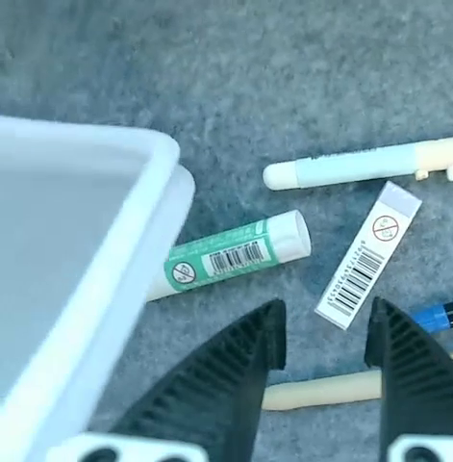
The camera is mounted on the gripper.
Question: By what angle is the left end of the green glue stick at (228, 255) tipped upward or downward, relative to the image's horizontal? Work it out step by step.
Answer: Ends: left (141, 285); right (307, 228)
Result: Downward by 19 degrees.

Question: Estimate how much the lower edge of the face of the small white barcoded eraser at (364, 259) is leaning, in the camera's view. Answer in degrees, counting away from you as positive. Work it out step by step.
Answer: Normal (right, down, forward): [-0.36, 0.07, -0.93]
Result: 8

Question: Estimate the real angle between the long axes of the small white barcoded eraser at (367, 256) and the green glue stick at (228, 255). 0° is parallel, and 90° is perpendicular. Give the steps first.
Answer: Ends: upper (406, 191); lower (328, 320)
Axis, lower to upper (right, down, forward): [0.45, -0.86, -0.25]
Other ends: right (307, 228); left (141, 285)
Other axis, left to right: [0.87, -0.31, -0.37]
Result: 41 degrees.

